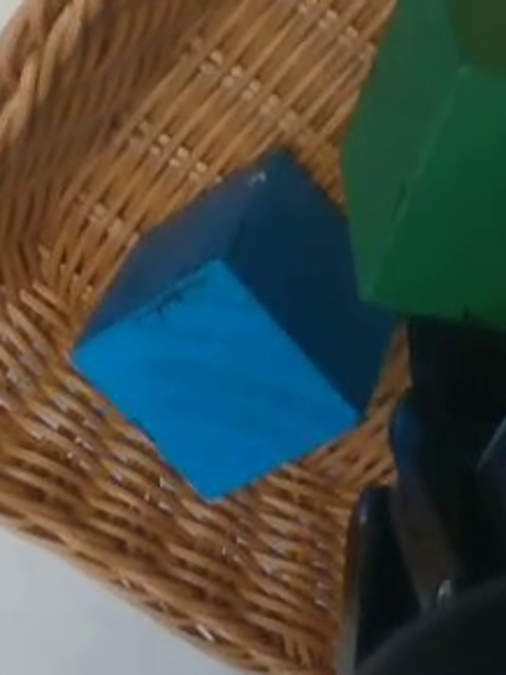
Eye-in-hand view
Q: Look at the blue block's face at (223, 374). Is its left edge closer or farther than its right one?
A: farther
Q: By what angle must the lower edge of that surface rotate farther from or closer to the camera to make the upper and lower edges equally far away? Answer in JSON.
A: {"turn": "closer", "degrees": 38}
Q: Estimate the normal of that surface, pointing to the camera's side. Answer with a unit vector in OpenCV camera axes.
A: (-0.27, 0.57, -0.77)
